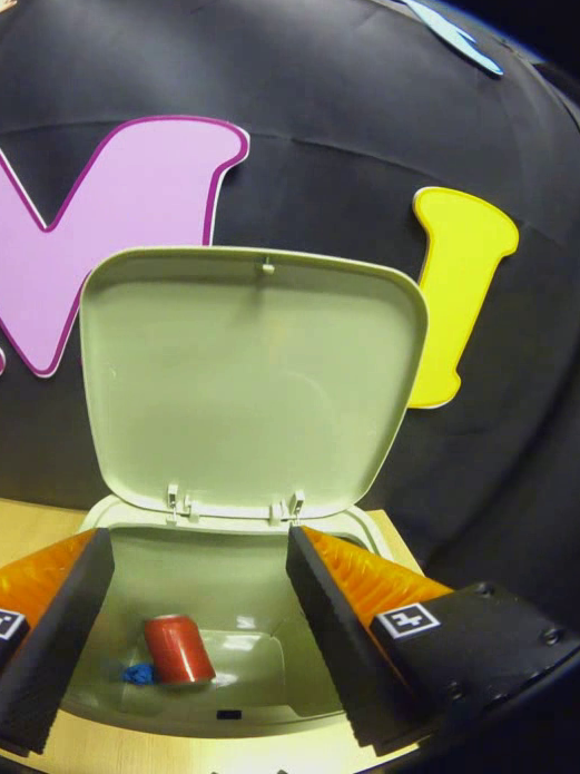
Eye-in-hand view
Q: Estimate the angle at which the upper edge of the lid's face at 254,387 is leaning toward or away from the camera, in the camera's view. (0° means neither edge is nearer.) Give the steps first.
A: Normal (right, down, forward): [0.20, 0.38, -0.90]
Result: 23 degrees toward
